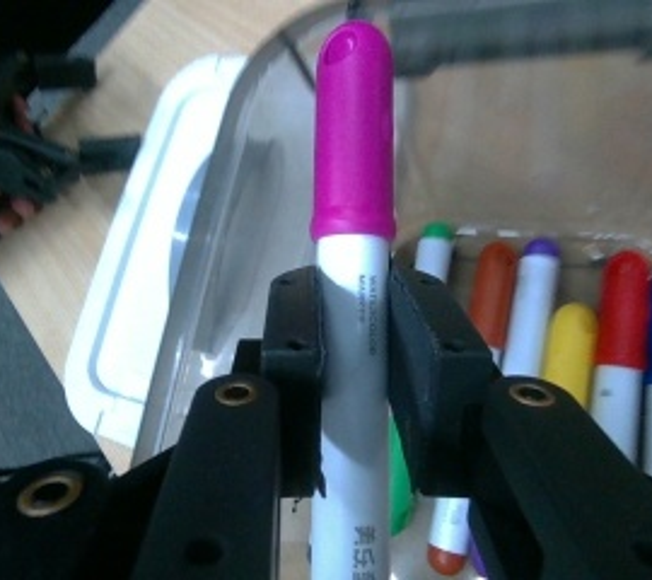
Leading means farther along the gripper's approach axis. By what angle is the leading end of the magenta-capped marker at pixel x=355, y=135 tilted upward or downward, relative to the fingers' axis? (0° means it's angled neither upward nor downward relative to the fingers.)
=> Up by 65 degrees
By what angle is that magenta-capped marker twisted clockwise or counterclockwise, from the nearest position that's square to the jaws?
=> 0 degrees
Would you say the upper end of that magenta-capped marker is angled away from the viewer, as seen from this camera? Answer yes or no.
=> Yes
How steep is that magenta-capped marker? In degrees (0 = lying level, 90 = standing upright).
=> 11 degrees
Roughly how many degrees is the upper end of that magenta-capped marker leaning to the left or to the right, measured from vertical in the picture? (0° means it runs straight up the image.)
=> Left by 1 degree
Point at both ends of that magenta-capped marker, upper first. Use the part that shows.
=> x=354, y=20 and x=357, y=238
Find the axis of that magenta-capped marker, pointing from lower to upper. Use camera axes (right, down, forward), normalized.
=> [0.00, -0.99, 0.13]
